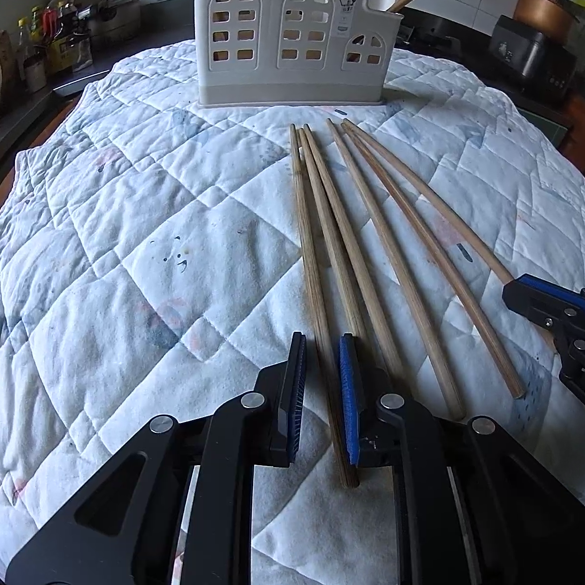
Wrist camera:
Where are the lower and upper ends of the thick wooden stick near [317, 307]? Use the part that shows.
[348, 488] and [290, 124]
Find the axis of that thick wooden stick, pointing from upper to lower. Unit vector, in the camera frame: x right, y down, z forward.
(0.10, 0.87, -0.49)
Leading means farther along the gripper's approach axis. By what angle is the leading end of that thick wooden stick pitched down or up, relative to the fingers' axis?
41° up.
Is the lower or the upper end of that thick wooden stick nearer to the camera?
Lower.
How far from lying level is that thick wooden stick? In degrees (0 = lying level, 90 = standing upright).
1°.
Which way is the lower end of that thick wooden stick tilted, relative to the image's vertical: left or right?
Right.
